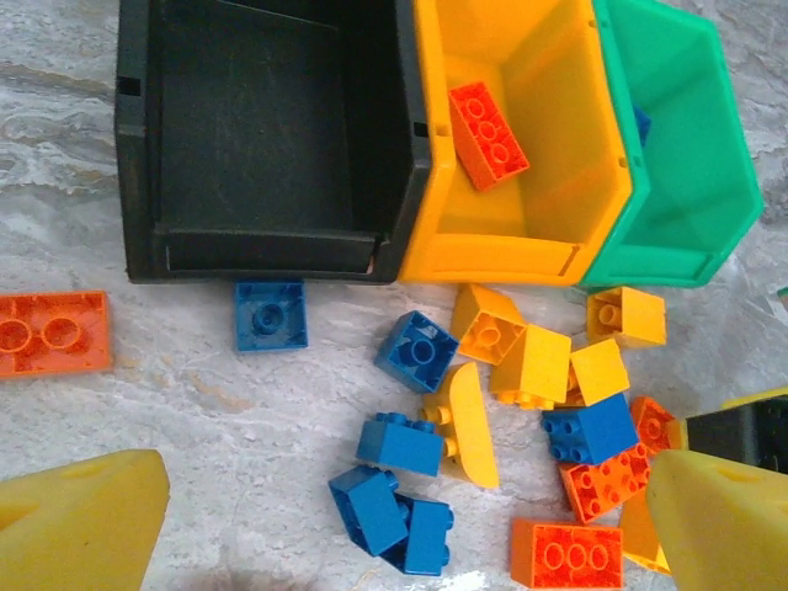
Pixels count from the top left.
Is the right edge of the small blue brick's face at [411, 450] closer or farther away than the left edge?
farther away

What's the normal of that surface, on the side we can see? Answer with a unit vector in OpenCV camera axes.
(0.36, -0.19, -0.91)

